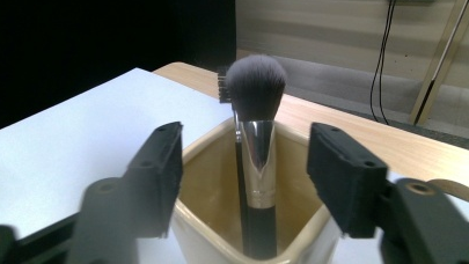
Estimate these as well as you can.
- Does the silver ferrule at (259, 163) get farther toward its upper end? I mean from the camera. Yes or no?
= no
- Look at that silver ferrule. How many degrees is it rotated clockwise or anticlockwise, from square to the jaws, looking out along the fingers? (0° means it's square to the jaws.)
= 3 deg anticlockwise
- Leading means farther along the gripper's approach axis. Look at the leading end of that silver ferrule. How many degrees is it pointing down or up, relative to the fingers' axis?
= 74 deg up
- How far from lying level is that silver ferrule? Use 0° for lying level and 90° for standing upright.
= 55 deg
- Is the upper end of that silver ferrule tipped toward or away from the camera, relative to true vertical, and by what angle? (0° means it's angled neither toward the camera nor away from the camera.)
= 35 deg away
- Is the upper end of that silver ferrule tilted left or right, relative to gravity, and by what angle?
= 1 deg right
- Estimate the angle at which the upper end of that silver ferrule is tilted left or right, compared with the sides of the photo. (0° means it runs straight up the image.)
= 3 deg left
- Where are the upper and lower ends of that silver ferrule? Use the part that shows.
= (257, 121) and (261, 207)
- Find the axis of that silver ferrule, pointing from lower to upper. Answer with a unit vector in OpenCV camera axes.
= [-0.05, -1.00, -0.07]
